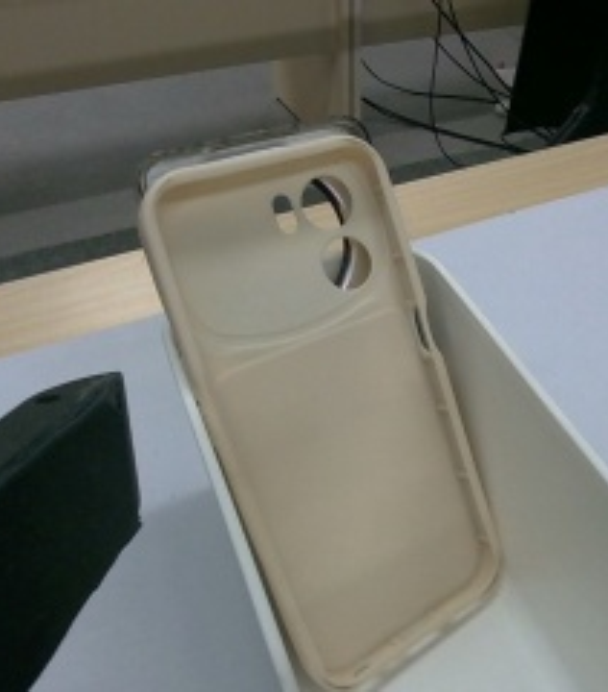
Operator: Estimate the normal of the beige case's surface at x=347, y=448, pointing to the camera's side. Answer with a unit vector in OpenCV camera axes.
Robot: (0.34, -0.03, -0.94)
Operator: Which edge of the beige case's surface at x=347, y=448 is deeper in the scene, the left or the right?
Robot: The right edge
